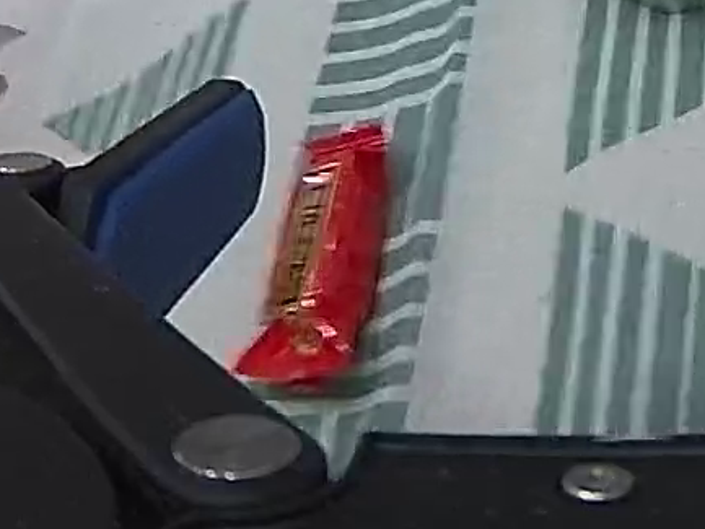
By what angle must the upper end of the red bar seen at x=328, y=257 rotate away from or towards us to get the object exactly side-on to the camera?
Turn it towards us by 22 deg.

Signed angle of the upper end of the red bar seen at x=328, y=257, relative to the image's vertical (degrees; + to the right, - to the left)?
10

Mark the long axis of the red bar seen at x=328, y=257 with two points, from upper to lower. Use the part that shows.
x=354, y=117 and x=304, y=396

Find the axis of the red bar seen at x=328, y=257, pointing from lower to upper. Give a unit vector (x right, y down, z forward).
x=0.17, y=-0.92, z=0.36

